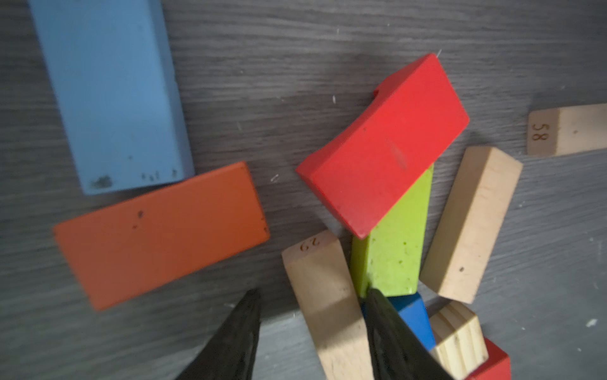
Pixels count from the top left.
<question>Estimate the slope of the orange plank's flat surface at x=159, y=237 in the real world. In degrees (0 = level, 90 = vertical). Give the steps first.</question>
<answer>Normal (right, down, forward): (0.21, 0.17, -0.96)
Up: (0.22, 0.16, -0.96)
Result: 1°.</answer>
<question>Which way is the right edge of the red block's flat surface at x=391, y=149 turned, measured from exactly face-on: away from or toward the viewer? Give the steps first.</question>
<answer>Normal (right, down, forward): (0.22, 0.17, -0.96)
Result: Away.</answer>
